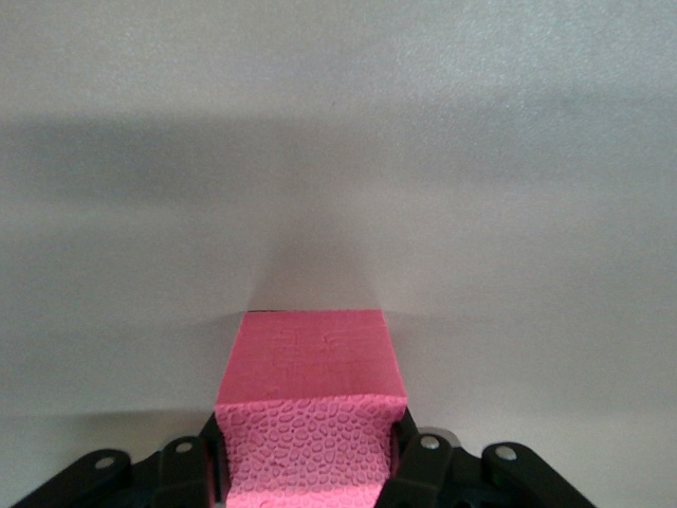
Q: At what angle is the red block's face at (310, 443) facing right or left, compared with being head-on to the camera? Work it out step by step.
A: Normal (right, down, forward): [0.07, 0.17, -0.98]
Result: Right by 1 degree
